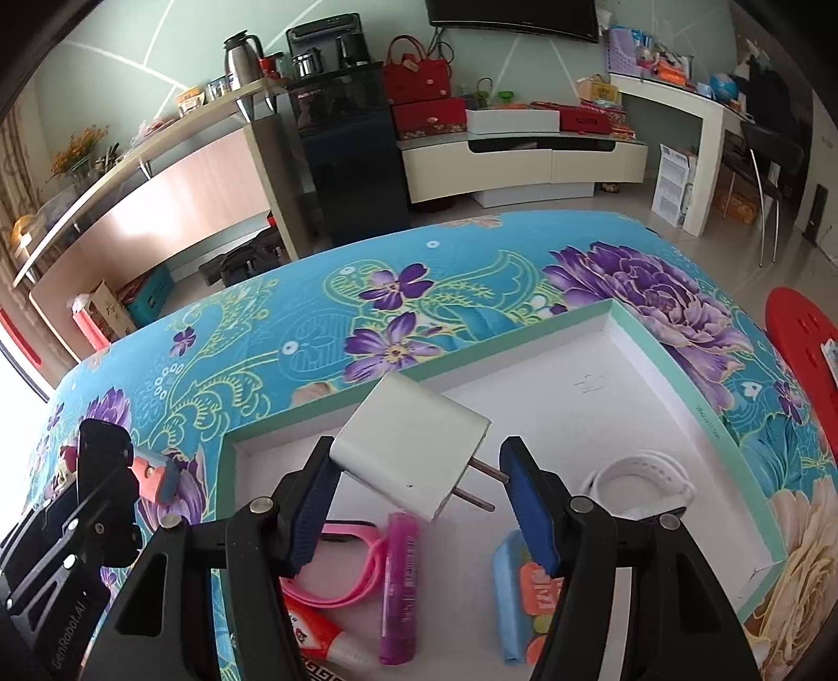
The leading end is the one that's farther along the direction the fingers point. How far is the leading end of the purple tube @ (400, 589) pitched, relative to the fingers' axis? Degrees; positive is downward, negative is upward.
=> -36
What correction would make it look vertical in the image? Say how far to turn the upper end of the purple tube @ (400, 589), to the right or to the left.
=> turn it to the left by 3°
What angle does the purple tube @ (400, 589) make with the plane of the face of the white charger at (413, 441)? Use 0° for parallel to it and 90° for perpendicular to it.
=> 5°
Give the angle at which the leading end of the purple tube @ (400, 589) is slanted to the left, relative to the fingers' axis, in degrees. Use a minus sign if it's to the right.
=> -2
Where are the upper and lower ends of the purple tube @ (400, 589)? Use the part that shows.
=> (404, 512) and (396, 665)
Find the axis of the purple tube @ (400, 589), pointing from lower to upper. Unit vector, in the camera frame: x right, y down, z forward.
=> [0.03, -0.73, 0.68]
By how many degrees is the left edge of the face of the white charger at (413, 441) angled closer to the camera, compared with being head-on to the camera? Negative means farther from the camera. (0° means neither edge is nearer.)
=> -2
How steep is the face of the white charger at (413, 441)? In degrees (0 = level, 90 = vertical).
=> 8°
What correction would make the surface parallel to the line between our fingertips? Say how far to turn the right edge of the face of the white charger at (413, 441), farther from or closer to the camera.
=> turn it farther from the camera by 2°
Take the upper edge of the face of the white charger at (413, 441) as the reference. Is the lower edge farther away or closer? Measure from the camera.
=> closer
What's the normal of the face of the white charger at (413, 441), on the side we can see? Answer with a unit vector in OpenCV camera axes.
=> [-0.03, -0.61, -0.79]
